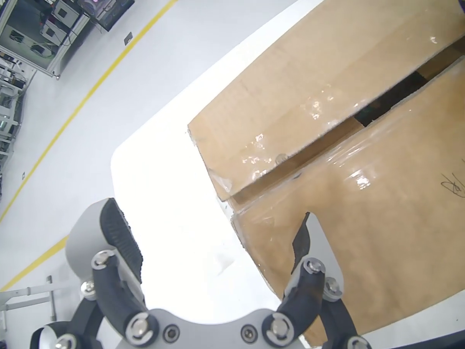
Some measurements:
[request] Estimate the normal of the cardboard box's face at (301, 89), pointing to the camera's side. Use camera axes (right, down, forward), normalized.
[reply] [-0.42, -0.26, -0.87]
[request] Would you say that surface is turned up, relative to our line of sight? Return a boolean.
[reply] true
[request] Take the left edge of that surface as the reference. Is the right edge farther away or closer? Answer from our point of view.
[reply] closer
